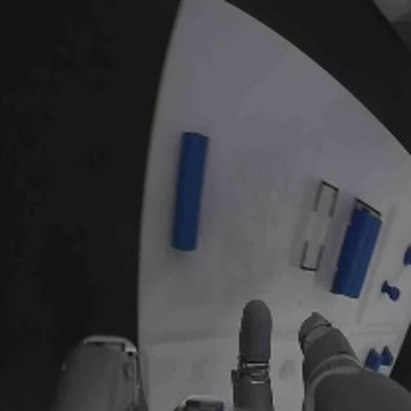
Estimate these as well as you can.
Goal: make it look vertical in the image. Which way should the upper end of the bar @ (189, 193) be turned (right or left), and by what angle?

Turn it 6° left

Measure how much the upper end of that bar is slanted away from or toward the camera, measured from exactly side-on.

2° toward

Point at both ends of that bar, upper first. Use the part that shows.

(196, 133) and (184, 252)

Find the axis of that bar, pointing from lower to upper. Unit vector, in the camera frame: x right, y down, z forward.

x=0.11, y=-0.99, z=-0.07

